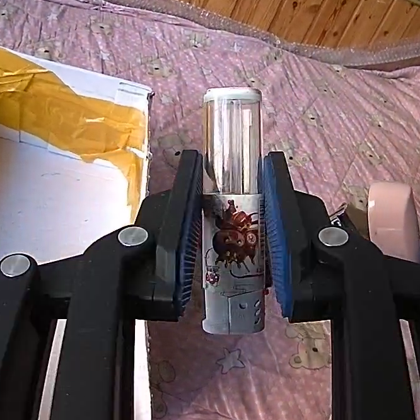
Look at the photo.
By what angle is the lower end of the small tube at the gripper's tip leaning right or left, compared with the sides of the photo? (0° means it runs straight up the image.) 0°
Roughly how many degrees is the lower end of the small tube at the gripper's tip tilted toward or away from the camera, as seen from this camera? 4° away from the camera
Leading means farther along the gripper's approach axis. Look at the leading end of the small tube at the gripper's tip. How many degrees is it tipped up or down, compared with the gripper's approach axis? 56° up
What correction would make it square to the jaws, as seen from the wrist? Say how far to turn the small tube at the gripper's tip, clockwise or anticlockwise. 0°
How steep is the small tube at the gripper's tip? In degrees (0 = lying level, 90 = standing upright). 38°
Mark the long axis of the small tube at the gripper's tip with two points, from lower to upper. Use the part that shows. (x=232, y=334) and (x=233, y=87)
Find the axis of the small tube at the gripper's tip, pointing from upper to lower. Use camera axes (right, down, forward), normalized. (-0.01, 1.00, 0.06)
